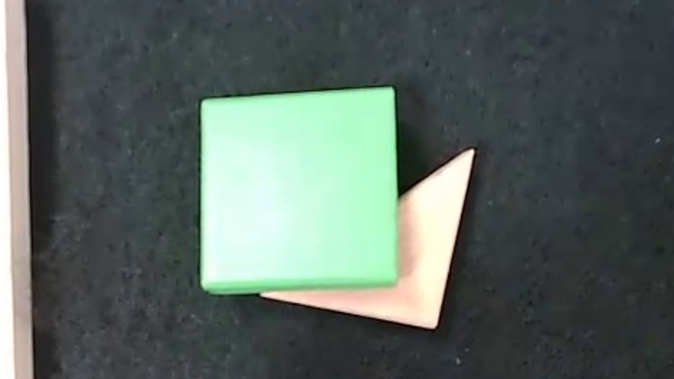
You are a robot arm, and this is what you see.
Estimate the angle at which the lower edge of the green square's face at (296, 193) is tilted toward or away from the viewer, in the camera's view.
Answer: 13° toward the viewer
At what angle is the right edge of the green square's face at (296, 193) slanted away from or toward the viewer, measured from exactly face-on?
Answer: 7° toward the viewer
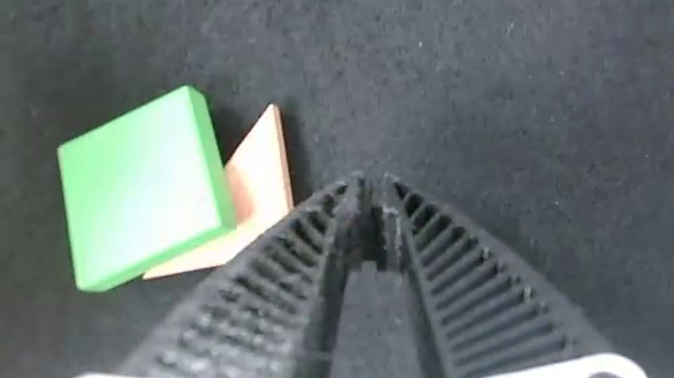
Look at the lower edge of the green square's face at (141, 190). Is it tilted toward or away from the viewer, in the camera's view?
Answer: toward the viewer
